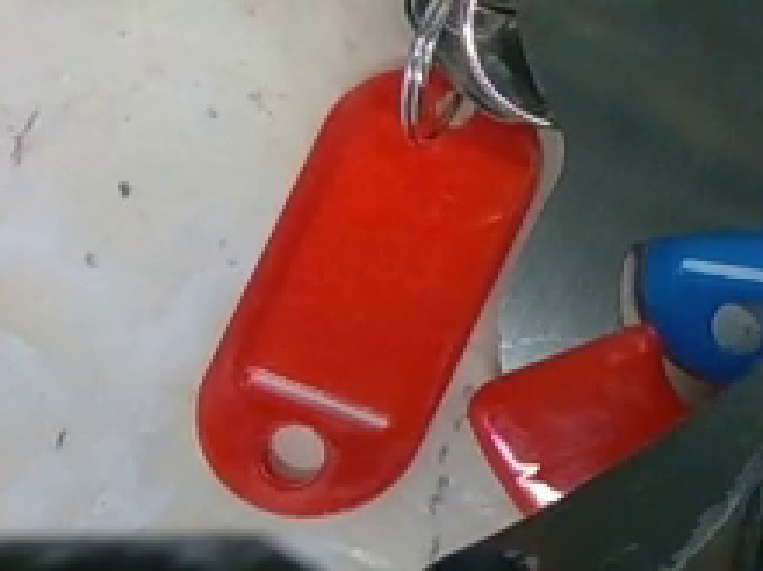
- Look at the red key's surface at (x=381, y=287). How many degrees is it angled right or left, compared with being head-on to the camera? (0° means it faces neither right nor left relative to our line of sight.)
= Left by 12°
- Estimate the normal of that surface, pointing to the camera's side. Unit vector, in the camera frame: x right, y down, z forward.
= x=-0.21, y=0.13, z=-0.97
